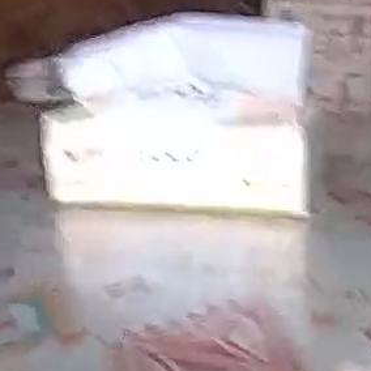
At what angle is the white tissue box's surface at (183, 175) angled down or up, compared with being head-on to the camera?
down by 17°
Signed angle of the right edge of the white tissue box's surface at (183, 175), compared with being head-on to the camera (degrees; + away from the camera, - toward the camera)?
-16
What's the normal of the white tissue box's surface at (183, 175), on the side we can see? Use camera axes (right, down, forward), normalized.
(-0.26, 0.30, -0.92)
